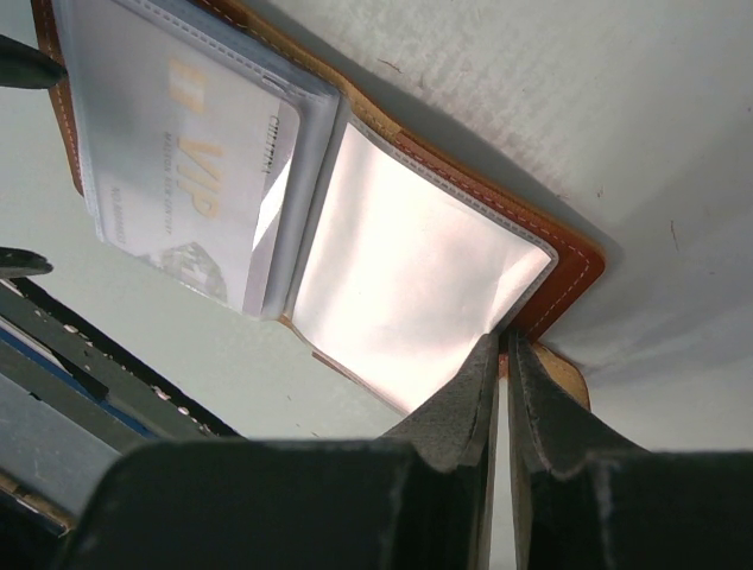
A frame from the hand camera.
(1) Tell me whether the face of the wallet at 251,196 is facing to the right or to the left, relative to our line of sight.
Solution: Left
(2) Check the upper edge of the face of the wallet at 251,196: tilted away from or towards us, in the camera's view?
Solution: Towards
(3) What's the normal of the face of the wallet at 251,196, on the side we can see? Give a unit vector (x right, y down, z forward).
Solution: [-0.39, 0.64, -0.66]
